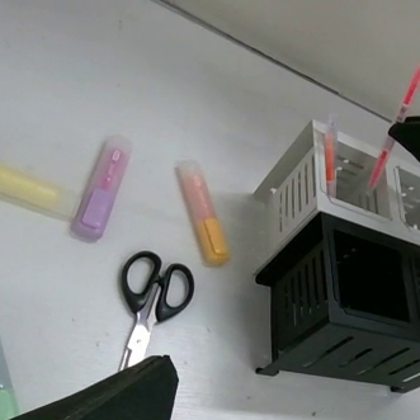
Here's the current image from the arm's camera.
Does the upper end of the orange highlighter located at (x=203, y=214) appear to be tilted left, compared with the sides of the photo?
Yep.
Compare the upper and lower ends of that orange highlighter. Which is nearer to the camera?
The lower end.
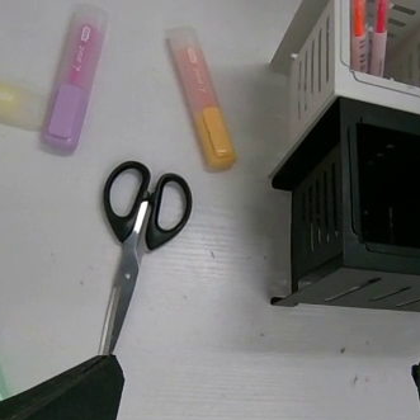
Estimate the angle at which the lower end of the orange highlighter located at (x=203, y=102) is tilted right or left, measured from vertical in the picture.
17 deg right.
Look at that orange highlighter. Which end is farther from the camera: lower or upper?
The upper end.
